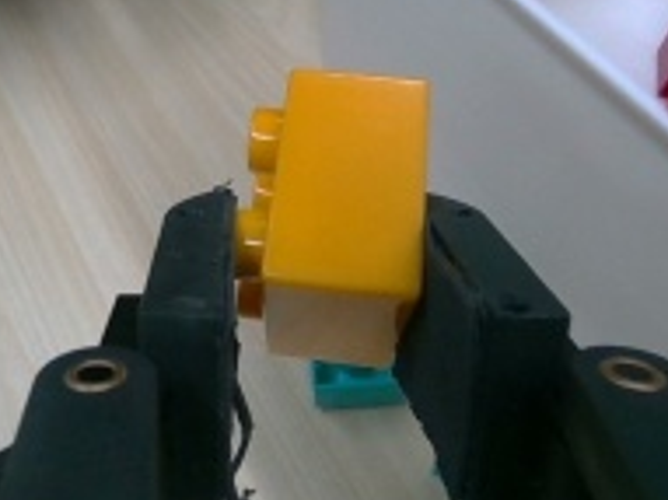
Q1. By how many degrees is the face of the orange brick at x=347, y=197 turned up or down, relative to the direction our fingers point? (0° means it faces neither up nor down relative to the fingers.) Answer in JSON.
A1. {"direction": "up", "degrees": 44}

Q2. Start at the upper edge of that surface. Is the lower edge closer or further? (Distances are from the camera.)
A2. Closer.

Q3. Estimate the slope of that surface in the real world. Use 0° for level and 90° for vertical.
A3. 9 degrees.

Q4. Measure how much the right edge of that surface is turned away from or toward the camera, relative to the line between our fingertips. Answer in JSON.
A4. {"direction": "toward", "degrees": 1}

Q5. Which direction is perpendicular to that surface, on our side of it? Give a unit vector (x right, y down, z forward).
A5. x=0.09, y=-0.39, z=-0.92

